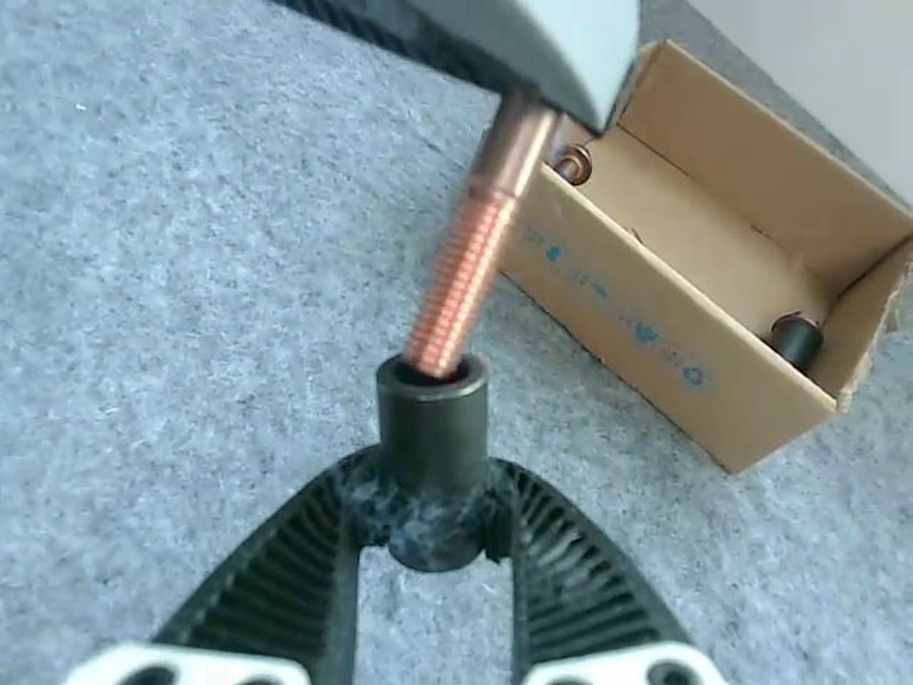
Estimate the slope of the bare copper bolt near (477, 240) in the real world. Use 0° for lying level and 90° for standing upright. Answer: 45 deg
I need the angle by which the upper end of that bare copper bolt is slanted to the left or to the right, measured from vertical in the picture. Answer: Right by 22 deg
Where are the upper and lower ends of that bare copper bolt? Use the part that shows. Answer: (534, 97) and (424, 373)
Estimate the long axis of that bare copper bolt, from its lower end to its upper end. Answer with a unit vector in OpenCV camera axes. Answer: (0.37, -0.92, -0.12)
